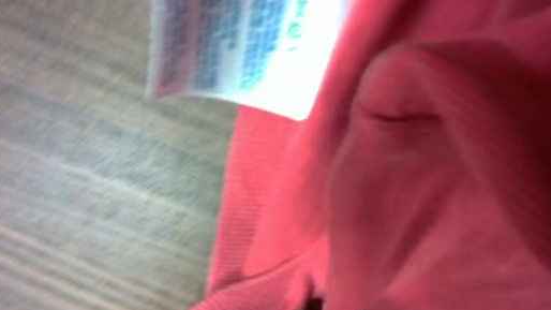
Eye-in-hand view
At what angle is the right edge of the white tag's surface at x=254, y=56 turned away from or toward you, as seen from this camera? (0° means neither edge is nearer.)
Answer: toward by 15°
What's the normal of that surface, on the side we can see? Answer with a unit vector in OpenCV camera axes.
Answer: (-0.20, 0.33, -0.92)
